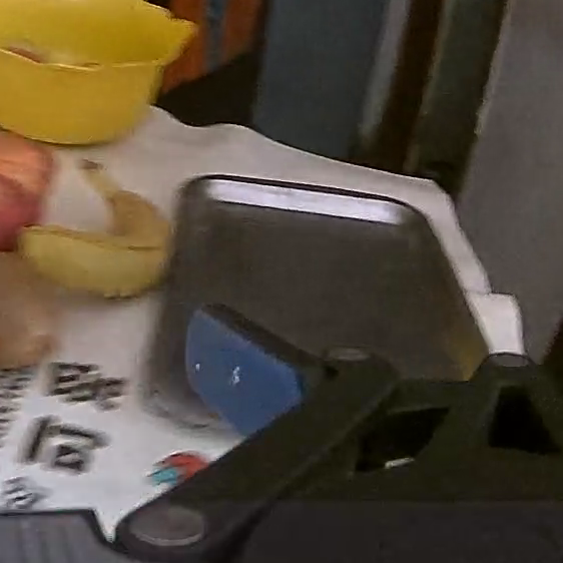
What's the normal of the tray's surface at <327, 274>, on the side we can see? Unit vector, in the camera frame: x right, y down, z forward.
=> [0.23, -0.84, -0.49]
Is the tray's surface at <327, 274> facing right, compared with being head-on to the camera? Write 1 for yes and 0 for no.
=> 1
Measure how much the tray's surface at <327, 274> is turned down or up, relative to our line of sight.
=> Up by 61°
